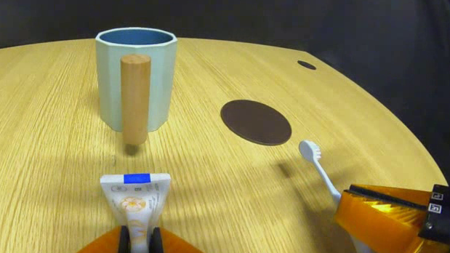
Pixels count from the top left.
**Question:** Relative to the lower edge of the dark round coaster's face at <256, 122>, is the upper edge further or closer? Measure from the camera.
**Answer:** further

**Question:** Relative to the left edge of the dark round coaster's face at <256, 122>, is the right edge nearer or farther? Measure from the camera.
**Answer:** farther

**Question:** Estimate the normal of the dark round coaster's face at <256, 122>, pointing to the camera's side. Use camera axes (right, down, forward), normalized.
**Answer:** (0.27, -0.73, -0.62)

